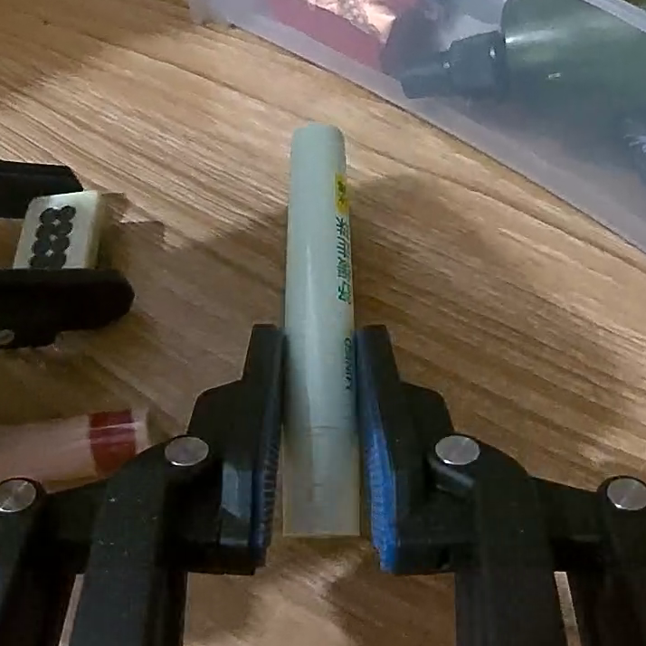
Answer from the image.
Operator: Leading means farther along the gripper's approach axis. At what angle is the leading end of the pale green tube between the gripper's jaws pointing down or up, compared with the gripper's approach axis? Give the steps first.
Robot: Ends: upper (317, 124); lower (320, 536)
Axis, lower to upper (right, down, forward): x=-0.01, y=-0.89, z=0.46
Fingers: x=-0.02, y=-0.45, z=0.89
Result: Up by 36 degrees.
